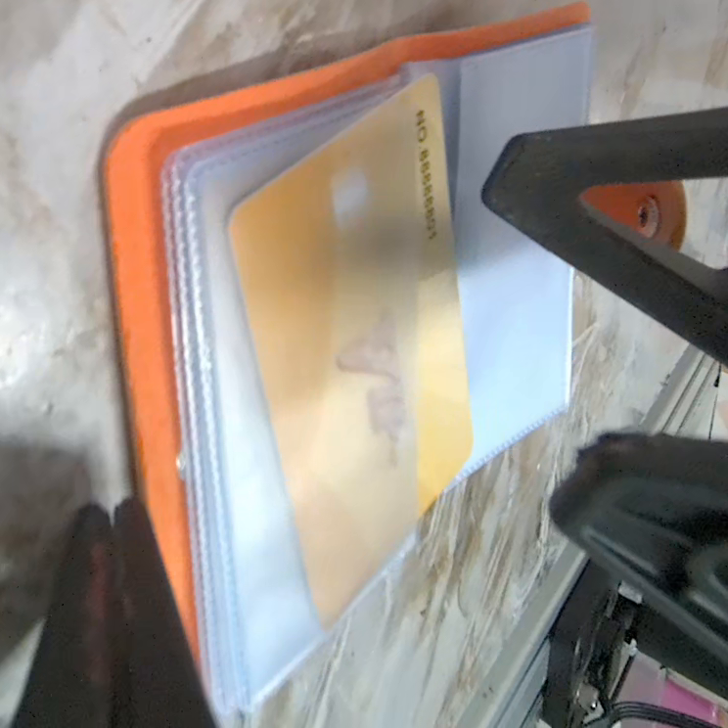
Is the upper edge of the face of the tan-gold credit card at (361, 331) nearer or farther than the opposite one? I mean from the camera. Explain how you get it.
Normal (right, down, forward): x=0.79, y=0.31, z=-0.52
Result: nearer

